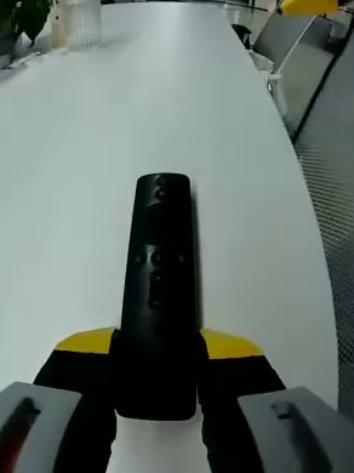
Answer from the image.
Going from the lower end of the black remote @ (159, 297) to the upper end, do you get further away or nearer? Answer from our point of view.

further away

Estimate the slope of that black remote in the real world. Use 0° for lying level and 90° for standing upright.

3 deg

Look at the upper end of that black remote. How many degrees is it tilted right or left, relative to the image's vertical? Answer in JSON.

{"direction": "right", "degrees": 2}

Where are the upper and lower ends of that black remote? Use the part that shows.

(163, 173) and (154, 420)

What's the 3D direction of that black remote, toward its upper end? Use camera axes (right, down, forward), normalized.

x=0.00, y=-0.88, z=0.48

